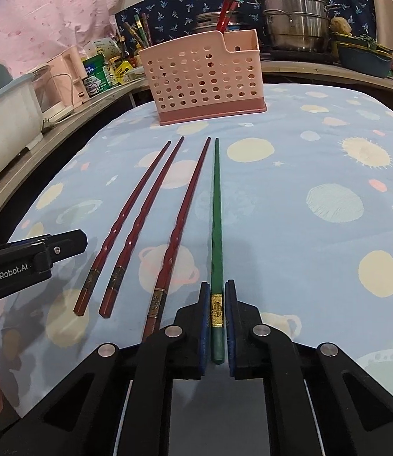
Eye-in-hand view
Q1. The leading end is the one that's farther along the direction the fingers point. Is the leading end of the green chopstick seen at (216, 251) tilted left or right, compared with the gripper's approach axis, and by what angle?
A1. 1° left

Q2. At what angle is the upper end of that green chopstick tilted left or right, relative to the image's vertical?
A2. 0°

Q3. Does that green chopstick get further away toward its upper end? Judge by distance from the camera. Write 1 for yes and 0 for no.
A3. 1

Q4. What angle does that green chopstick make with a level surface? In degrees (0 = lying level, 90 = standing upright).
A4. 2°

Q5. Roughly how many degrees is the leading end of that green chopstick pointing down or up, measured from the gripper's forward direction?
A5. 34° up

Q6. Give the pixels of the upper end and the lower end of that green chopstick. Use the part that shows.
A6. (216, 138) and (217, 364)

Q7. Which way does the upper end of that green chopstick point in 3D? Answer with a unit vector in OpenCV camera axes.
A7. x=0.06, y=-0.73, z=0.68

